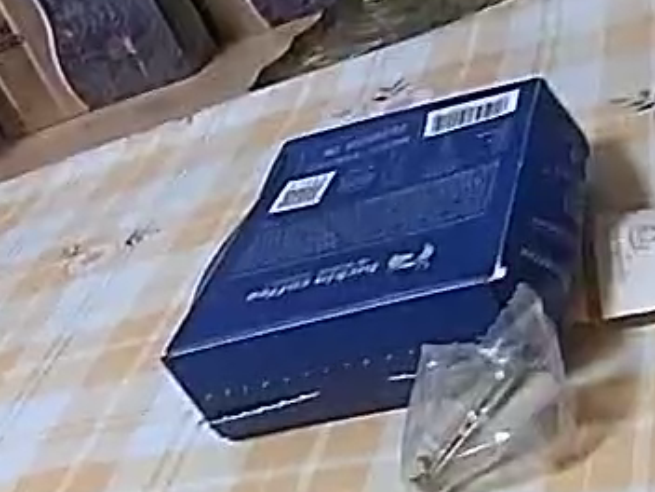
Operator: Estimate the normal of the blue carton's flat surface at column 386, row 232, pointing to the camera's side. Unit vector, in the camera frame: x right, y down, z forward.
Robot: [-0.40, -0.83, -0.38]
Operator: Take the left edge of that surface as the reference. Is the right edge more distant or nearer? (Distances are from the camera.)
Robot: Nearer
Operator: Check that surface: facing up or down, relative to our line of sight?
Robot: Up
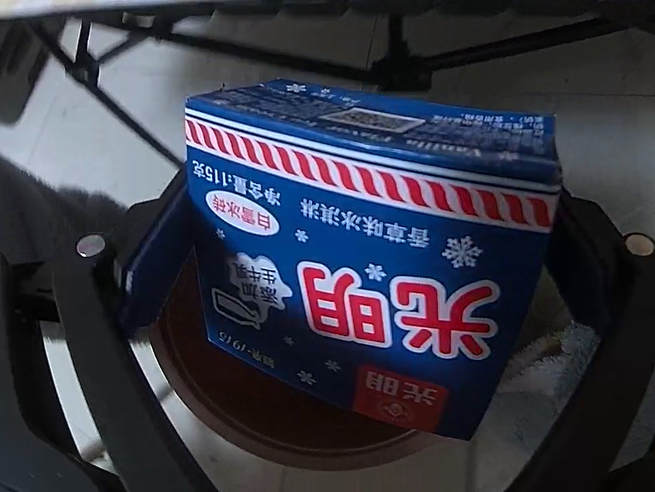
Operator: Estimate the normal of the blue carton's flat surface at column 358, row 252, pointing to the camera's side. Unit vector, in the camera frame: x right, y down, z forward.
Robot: [-0.44, 0.45, -0.78]
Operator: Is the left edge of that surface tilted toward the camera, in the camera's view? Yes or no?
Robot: No
